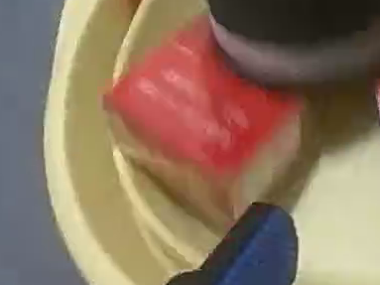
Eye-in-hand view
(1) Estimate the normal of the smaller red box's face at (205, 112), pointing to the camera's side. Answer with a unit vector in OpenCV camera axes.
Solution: [-0.17, -0.56, -0.81]
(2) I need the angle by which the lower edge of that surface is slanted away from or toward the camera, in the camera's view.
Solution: toward by 37°
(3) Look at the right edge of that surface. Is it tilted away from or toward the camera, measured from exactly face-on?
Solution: toward
